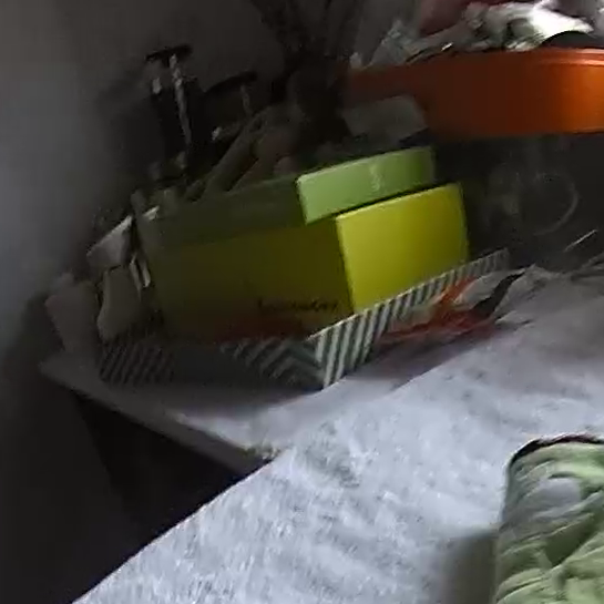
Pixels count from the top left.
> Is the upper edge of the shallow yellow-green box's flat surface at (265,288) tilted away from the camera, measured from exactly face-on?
no
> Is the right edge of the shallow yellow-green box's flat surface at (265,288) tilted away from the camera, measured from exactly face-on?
no
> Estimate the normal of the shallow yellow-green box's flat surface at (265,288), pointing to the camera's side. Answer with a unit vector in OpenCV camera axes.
[-0.71, 0.33, -0.63]
